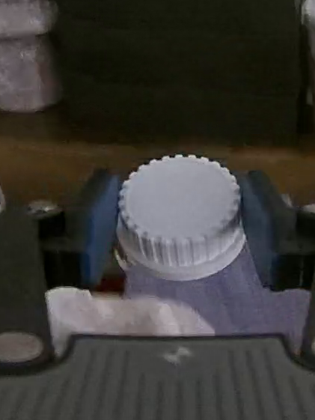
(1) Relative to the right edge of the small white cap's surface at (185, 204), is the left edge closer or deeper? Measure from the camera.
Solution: Deeper
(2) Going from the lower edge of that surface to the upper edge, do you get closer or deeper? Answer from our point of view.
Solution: Deeper
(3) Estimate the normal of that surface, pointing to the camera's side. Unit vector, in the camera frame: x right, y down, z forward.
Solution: [-0.23, -0.61, -0.76]
